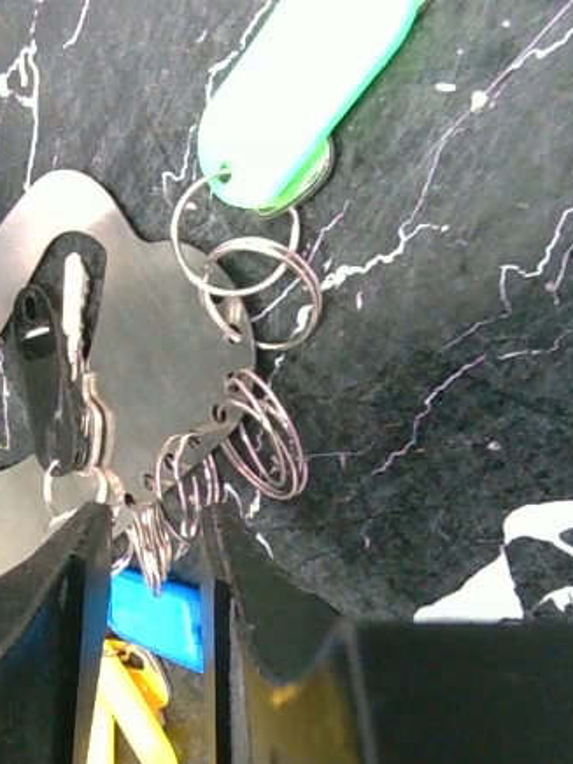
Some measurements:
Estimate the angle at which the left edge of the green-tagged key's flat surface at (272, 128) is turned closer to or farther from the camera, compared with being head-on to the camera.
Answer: farther by 35 degrees
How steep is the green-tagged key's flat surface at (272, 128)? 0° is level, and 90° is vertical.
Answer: 3 degrees
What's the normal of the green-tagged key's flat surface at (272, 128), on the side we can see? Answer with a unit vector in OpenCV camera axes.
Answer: x=-0.56, y=0.21, z=-0.80
